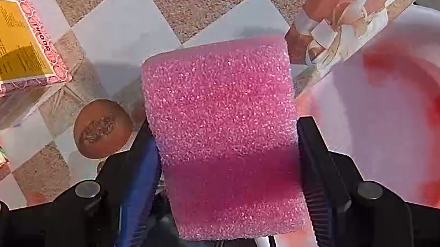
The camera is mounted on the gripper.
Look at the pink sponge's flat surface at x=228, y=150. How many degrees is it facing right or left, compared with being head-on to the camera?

left by 6°

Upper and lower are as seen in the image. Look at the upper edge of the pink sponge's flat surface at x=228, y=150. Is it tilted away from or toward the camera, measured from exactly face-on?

toward the camera

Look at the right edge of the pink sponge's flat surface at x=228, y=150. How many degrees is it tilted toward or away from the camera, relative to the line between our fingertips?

toward the camera by 6°

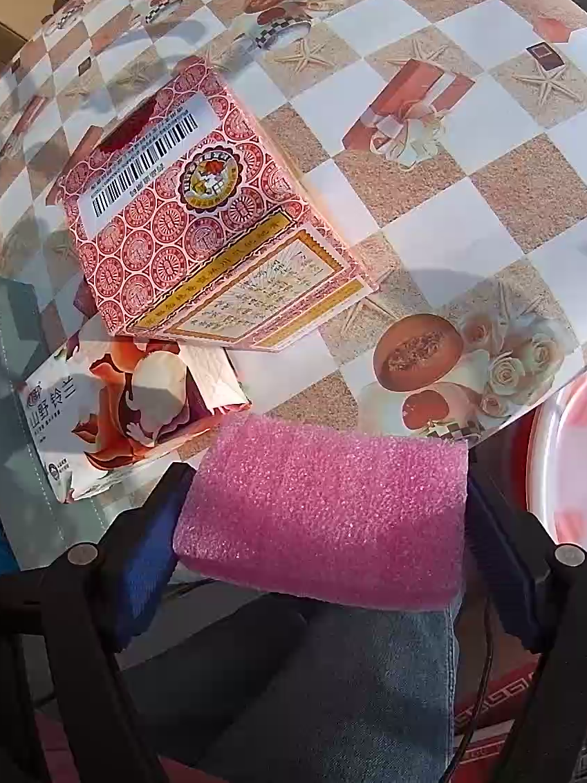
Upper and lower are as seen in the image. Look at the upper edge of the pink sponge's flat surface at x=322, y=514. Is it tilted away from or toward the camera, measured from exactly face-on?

away from the camera

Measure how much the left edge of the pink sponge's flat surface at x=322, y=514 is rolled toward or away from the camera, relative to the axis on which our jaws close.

away from the camera by 2°

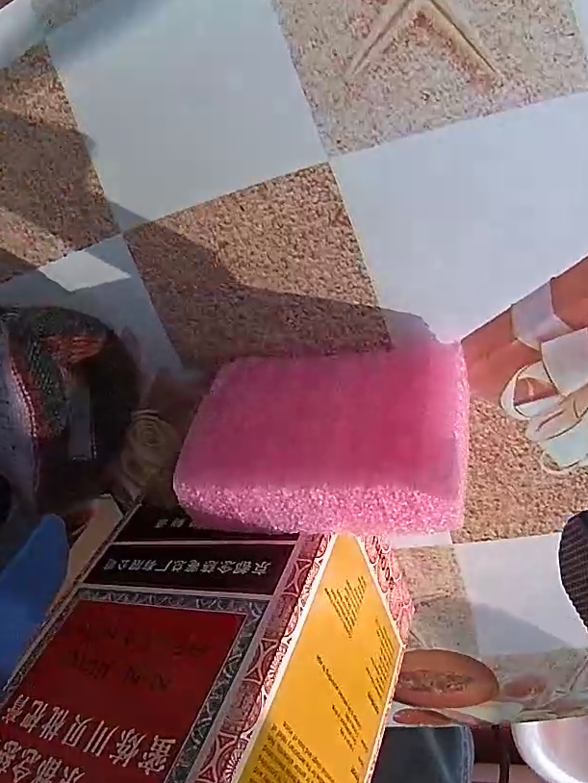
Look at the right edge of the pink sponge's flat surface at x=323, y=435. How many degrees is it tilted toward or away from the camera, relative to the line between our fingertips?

toward the camera by 16°

